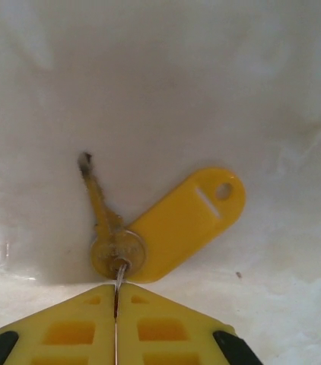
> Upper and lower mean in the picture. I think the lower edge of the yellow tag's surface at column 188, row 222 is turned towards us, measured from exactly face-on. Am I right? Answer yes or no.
no
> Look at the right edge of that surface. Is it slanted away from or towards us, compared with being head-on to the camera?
away
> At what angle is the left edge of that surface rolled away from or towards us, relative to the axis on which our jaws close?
towards by 7°
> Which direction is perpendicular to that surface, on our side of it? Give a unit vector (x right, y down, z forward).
(0.26, 0.31, -0.91)
